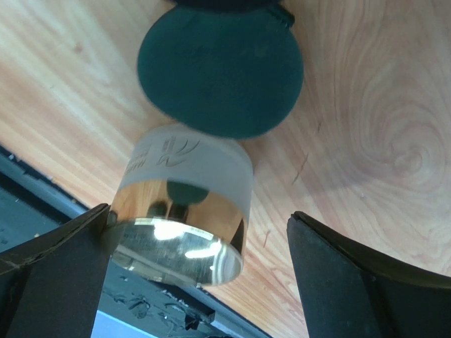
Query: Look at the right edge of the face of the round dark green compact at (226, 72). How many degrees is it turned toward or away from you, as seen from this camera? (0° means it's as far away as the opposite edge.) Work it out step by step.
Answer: Normal (right, down, forward): [-0.02, 0.76, -0.65]
Result: 1° toward
